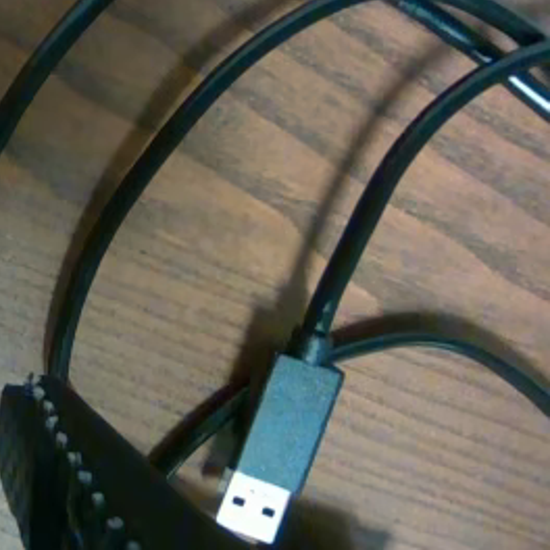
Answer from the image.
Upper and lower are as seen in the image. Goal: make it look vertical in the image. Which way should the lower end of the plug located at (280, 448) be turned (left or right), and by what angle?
turn it right by 21 deg
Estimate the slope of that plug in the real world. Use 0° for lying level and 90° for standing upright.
1 deg
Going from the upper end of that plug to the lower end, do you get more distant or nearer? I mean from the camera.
more distant
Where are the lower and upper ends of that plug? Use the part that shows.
(246, 540) and (314, 360)
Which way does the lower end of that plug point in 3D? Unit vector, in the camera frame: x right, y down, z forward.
[-0.32, 0.94, 0.09]
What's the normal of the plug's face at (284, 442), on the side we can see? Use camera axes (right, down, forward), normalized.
[0.48, 0.24, -0.85]
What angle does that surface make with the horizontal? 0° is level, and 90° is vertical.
7 deg
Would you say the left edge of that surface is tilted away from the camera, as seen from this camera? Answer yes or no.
no
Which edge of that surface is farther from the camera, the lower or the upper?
lower
